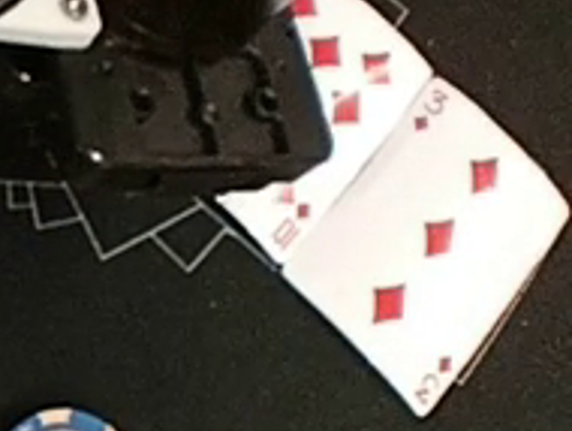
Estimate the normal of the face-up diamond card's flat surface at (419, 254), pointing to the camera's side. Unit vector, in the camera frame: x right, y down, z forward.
x=0.22, y=-0.26, z=-0.94
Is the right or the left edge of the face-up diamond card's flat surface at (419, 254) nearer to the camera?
Left.
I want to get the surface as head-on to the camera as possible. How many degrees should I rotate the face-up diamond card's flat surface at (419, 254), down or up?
Turn it 14° down.
